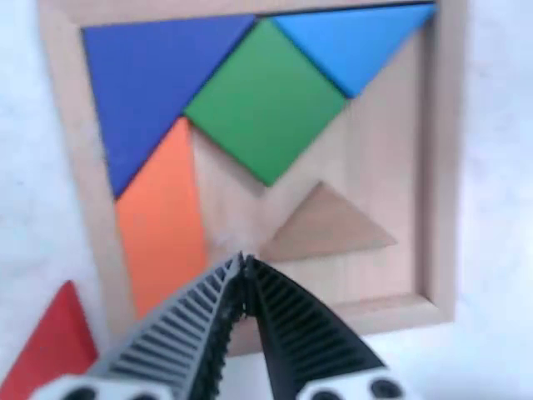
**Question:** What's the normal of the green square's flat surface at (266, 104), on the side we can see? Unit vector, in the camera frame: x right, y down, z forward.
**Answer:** x=0.08, y=0.21, z=-0.97

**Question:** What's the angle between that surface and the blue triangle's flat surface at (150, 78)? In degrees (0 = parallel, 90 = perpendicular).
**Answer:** 4 deg

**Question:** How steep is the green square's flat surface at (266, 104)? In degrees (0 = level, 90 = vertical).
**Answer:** 0 deg

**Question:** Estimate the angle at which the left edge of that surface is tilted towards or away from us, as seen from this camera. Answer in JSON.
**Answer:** {"direction": "towards", "degrees": 4}

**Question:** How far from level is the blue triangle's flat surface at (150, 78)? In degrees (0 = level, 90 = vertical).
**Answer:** 4 deg

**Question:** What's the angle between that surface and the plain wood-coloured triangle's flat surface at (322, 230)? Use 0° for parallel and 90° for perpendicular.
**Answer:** 5 deg

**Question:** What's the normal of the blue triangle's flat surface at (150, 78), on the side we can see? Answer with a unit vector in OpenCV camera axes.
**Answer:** x=0.01, y=0.19, z=-0.98

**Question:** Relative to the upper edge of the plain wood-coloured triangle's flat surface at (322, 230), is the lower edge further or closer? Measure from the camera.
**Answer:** further

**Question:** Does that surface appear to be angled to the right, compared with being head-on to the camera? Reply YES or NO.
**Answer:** YES

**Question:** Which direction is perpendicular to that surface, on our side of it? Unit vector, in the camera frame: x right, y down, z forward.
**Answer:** x=0.08, y=0.23, z=-0.97

